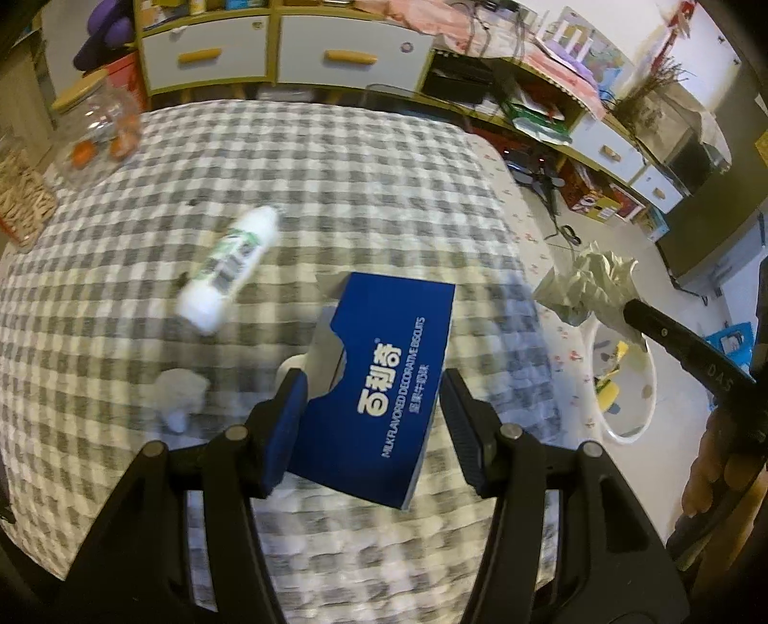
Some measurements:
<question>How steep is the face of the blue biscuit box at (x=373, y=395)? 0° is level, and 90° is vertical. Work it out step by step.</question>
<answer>Normal (right, down, forward): x=-0.14, y=-0.52, z=-0.84
Up: x=0.25, y=-0.39, z=-0.88
Result: 24 degrees</answer>
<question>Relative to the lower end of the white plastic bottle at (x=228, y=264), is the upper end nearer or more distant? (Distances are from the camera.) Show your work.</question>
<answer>Ends: upper (x=271, y=206); lower (x=189, y=325)
Axis, lower to upper (right, down, forward): x=0.32, y=-0.83, z=0.46
Result: more distant</answer>
